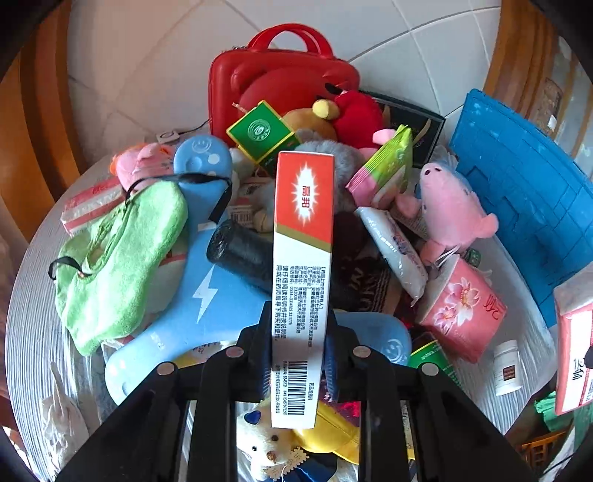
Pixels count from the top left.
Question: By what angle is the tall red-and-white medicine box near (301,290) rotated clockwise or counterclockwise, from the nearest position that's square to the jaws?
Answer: clockwise by 2°

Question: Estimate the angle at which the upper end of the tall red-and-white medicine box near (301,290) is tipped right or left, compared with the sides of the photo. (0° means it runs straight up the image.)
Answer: right by 3°

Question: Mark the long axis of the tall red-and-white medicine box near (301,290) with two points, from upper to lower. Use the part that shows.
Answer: (307,150) and (294,429)

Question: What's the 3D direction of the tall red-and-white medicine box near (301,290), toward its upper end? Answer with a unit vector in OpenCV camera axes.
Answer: [0.04, -1.00, -0.05]

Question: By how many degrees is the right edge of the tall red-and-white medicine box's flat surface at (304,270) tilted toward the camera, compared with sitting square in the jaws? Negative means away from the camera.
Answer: 2

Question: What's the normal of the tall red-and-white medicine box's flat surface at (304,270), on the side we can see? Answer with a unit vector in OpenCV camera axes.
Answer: [-0.02, 0.04, -1.00]

